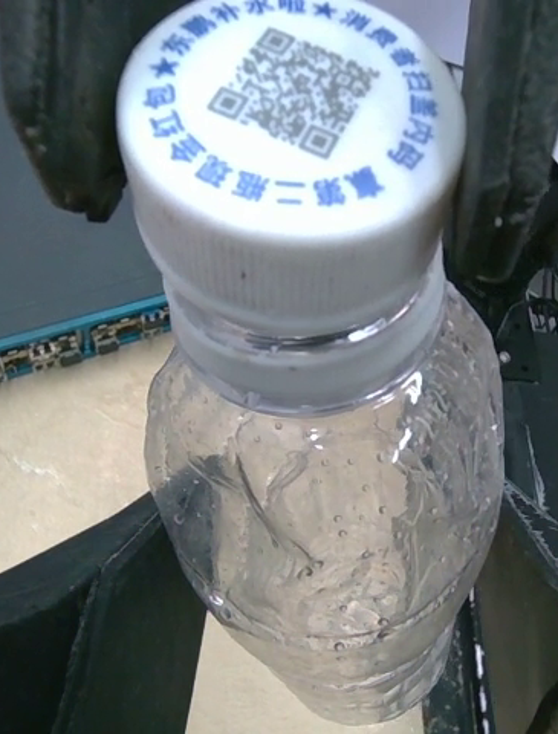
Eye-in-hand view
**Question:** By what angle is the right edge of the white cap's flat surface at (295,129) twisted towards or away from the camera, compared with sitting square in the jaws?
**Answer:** 7 degrees away

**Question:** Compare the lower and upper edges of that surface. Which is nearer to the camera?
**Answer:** lower

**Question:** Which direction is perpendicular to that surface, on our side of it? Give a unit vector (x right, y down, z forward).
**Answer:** [-0.02, -0.39, -0.92]

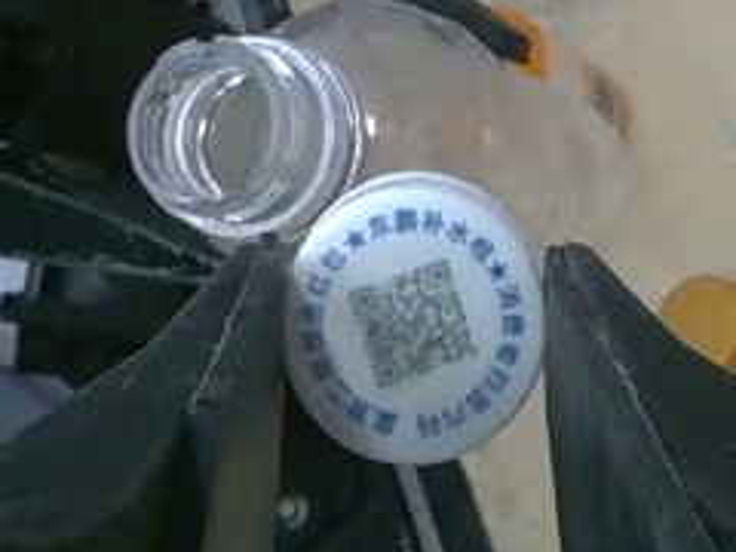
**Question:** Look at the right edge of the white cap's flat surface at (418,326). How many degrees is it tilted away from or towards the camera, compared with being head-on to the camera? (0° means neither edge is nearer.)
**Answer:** 0 degrees

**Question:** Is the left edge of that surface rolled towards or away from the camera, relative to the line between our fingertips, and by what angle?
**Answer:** 0 degrees

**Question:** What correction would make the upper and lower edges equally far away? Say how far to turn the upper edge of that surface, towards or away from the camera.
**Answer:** turn it 11 degrees away from the camera

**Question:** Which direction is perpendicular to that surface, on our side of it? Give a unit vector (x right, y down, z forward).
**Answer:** [-0.04, 0.16, -0.99]

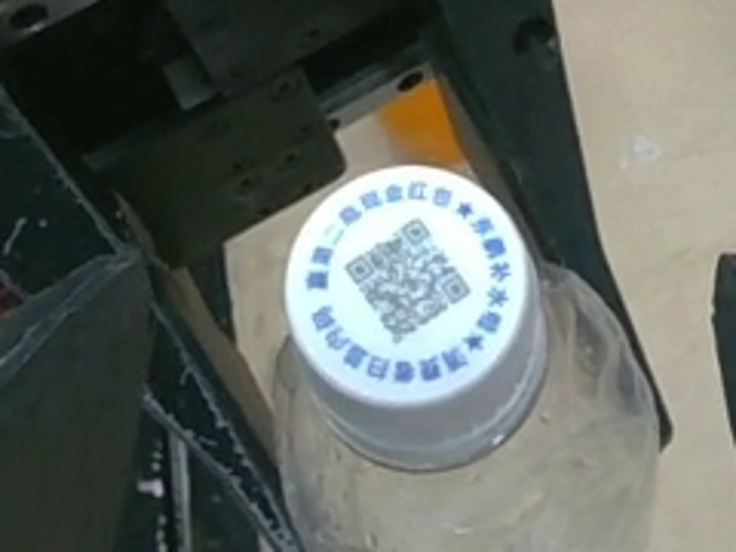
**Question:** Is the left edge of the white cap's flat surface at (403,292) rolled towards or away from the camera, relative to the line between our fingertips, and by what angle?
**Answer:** 4 degrees away

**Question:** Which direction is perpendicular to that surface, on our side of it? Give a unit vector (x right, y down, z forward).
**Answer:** [-0.11, -0.24, -0.96]

